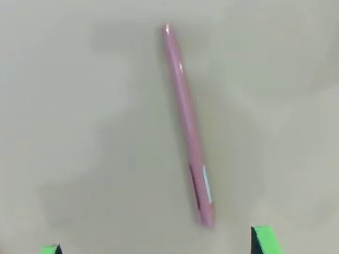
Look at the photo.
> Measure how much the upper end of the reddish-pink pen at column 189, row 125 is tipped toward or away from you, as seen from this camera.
7 degrees toward
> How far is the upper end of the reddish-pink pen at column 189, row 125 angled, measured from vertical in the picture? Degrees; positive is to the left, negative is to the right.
12
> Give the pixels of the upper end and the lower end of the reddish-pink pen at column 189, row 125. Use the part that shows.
column 167, row 23 and column 208, row 227
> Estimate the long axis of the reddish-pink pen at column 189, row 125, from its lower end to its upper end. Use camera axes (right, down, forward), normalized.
x=-0.21, y=-0.97, z=-0.10
